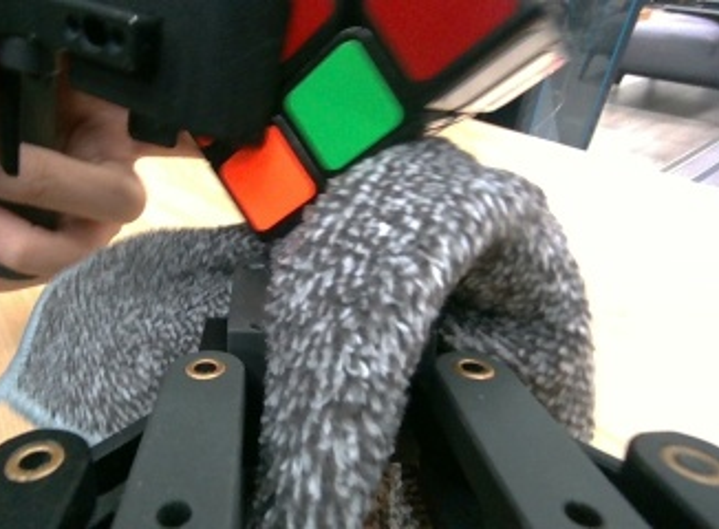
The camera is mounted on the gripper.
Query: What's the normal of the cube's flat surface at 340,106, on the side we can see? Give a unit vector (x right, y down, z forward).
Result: (-0.28, 0.47, -0.84)
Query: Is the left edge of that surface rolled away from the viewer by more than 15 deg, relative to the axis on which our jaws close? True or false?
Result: true
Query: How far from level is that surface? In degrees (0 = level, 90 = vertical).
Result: 87 deg
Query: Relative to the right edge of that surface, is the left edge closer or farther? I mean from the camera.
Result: farther
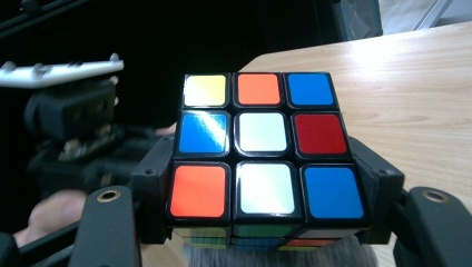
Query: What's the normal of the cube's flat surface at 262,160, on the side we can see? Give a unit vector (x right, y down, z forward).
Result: (0.00, -0.53, -0.85)
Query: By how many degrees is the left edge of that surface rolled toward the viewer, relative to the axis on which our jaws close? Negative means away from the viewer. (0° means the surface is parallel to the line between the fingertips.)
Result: -1
